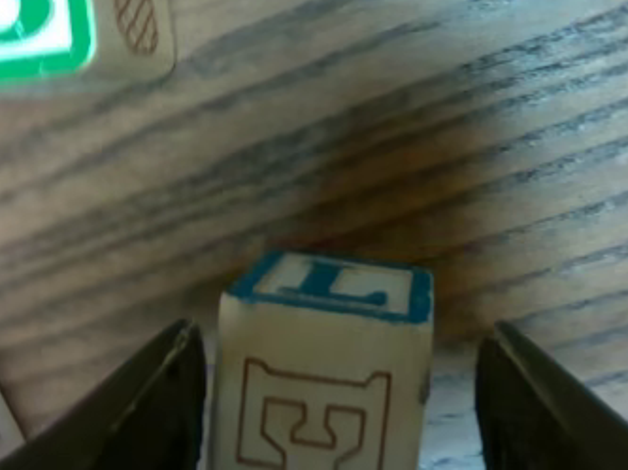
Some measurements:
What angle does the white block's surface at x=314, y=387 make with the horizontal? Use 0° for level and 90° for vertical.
4°
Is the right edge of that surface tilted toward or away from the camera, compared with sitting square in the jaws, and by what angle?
toward the camera by 4°
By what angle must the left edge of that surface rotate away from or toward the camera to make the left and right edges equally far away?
turn it toward the camera by 7°
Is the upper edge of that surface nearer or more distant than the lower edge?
nearer
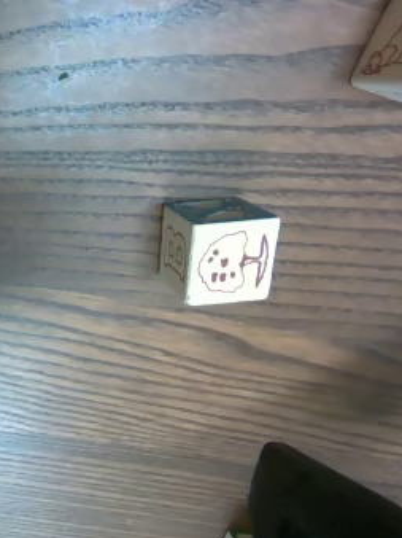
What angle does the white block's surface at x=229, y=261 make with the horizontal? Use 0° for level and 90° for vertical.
0°
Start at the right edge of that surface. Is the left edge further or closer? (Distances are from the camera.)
closer
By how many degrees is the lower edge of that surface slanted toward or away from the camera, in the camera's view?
away from the camera by 22°
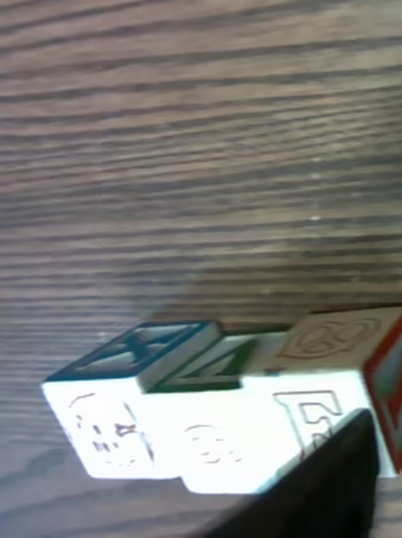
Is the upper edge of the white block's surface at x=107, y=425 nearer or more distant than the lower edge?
nearer
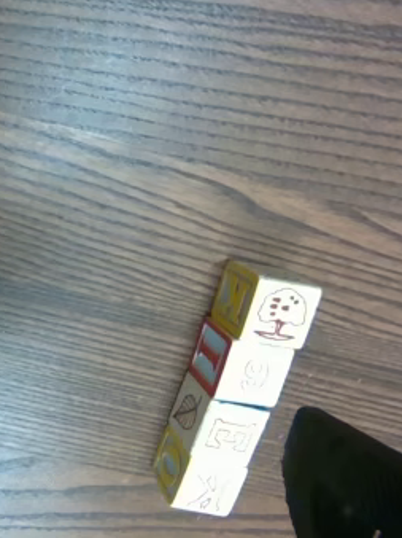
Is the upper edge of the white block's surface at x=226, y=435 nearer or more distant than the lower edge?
nearer
